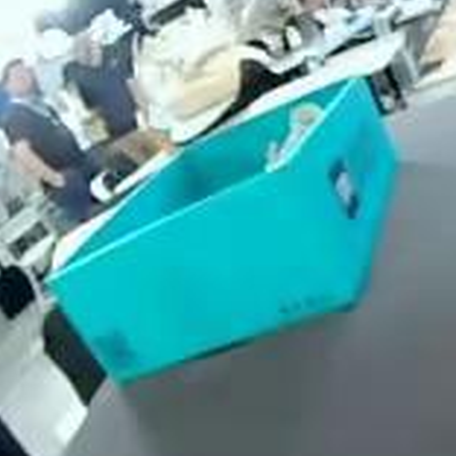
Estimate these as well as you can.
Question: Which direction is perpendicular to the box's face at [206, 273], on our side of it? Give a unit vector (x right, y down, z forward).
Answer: [-0.31, 0.46, -0.83]

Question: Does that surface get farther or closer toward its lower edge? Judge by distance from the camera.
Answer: Farther.

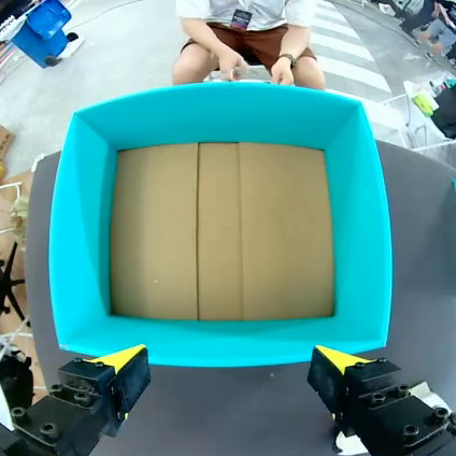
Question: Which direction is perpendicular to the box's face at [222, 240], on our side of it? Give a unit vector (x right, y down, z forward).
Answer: [0.00, -0.15, -0.99]

